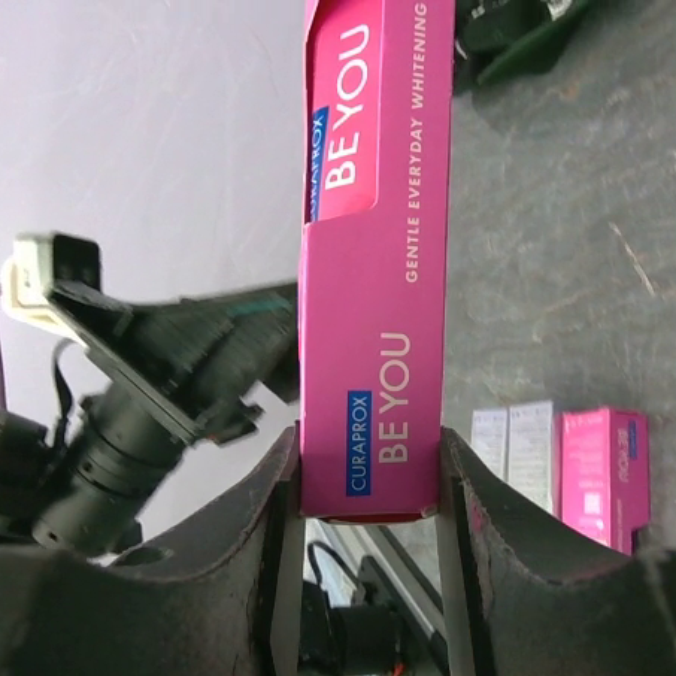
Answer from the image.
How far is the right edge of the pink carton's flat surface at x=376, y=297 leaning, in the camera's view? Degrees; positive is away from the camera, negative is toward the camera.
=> 7
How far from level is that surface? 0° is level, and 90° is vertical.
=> 73°.
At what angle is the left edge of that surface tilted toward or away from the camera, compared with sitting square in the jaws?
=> Toward by 8°.
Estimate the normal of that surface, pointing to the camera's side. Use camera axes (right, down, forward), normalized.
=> [0.06, -0.04, -1.00]
